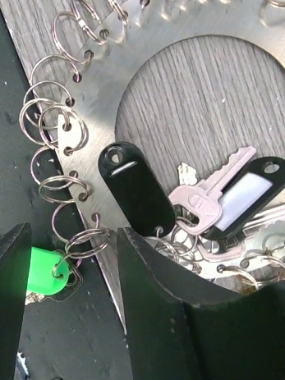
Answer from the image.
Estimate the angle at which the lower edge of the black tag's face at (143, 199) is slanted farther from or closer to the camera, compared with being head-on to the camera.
16° farther from the camera

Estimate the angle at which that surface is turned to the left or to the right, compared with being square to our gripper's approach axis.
9° to the left

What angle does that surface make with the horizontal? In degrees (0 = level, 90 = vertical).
8°

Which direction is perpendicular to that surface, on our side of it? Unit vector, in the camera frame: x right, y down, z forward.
x=0.06, y=0.24, z=-0.97

